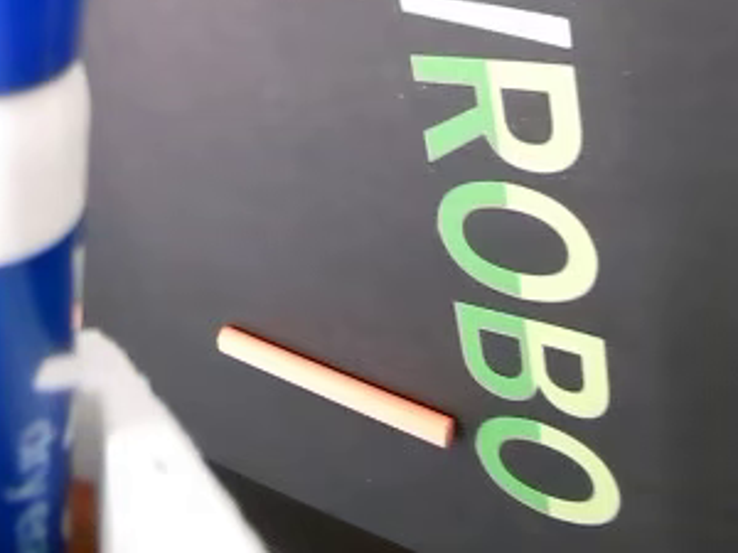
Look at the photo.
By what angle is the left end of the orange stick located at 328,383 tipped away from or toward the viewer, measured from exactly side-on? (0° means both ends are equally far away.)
Away from the viewer by 19 degrees.

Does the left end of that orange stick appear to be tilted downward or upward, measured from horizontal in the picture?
Upward.

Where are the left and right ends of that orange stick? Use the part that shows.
217,336 and 452,434

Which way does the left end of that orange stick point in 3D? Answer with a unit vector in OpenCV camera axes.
(-0.92, -0.25, 0.32)

